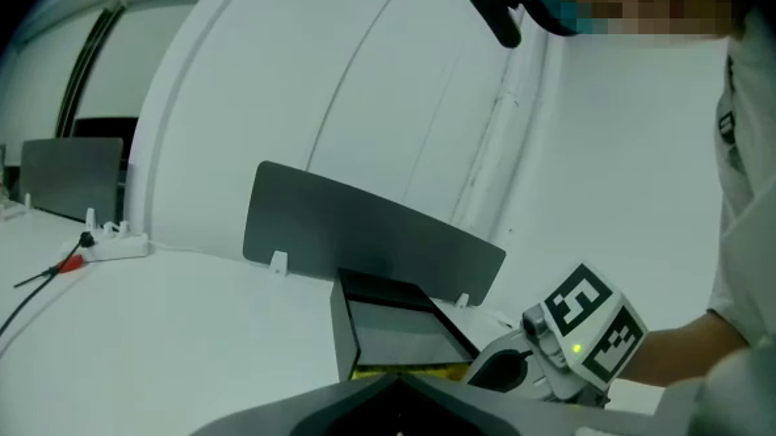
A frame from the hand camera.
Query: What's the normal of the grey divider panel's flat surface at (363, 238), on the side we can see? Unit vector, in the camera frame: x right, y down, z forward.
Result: (0.28, 0.15, -0.95)
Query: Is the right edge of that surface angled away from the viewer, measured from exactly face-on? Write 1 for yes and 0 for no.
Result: 1
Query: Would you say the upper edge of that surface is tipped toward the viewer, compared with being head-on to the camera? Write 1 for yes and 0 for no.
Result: 1
